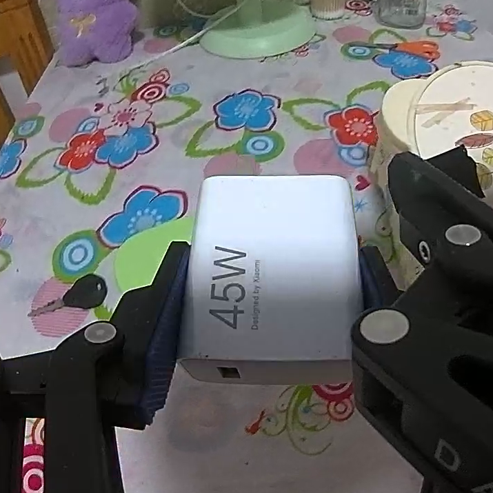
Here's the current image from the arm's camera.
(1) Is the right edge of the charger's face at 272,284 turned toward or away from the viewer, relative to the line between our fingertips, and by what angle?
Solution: 3 degrees toward the viewer
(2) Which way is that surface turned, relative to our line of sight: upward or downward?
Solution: Upward
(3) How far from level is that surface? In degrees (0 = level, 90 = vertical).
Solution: 9 degrees
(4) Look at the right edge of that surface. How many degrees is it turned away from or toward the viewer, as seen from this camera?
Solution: 2 degrees toward the viewer
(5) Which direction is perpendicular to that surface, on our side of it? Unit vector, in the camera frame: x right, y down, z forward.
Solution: [-0.08, -0.47, -0.88]
